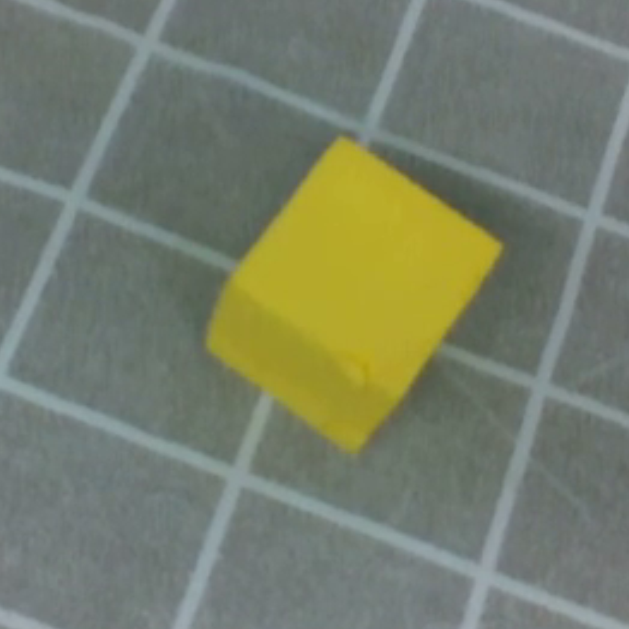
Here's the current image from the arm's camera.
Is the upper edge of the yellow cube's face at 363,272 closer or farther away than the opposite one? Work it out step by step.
Normal (right, down, forward): (0.19, -0.34, -0.92)
Result: Farther away.

